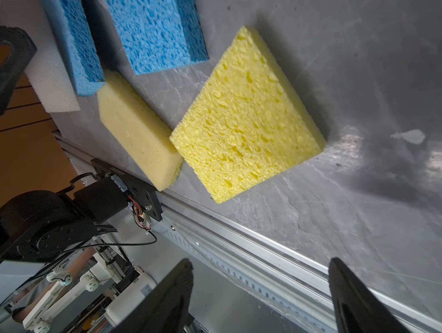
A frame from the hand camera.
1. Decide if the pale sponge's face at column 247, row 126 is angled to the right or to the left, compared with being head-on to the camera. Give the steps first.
Normal (right, down, forward): x=-0.64, y=0.47, z=-0.61
Result: left
